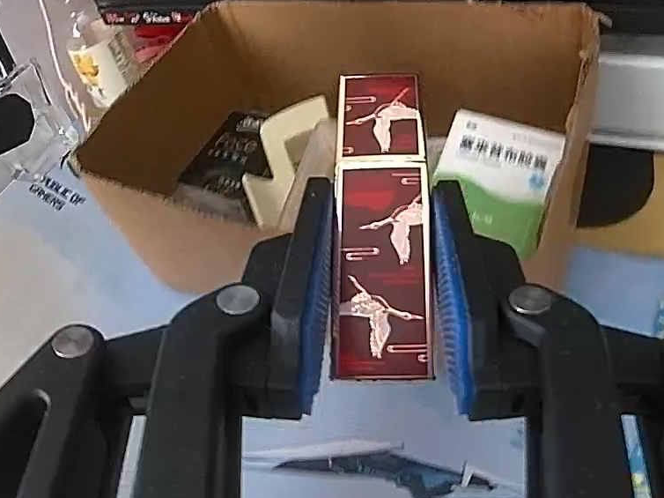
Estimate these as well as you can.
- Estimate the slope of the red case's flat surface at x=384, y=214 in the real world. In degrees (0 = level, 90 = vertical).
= 19°
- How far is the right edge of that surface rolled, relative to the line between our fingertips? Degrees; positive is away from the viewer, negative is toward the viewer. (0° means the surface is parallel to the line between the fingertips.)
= -1
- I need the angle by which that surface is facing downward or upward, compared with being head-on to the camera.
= 24° up
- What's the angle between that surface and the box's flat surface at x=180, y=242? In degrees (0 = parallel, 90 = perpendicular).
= 82°
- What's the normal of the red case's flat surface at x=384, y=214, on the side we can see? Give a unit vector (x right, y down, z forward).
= (-0.08, -0.35, -0.93)
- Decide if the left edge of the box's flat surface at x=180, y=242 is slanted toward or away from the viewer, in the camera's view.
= away
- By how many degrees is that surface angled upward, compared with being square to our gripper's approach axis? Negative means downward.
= -26
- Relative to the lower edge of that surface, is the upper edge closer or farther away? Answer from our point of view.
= closer
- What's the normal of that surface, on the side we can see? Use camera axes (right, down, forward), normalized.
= (-0.41, 0.81, -0.42)
